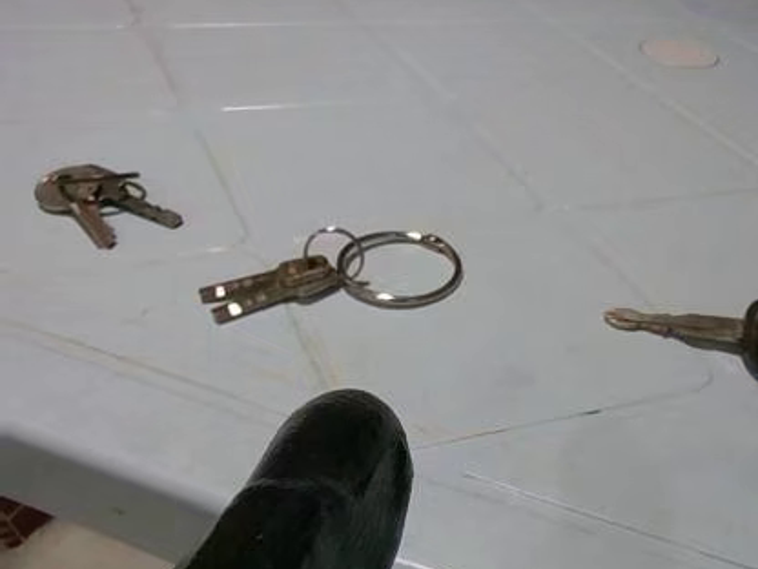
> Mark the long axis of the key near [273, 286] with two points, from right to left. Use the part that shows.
[338, 267] and [204, 307]
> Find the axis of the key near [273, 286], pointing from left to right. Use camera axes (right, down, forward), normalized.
(0.93, -0.31, 0.20)
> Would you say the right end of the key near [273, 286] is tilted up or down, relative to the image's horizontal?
Up
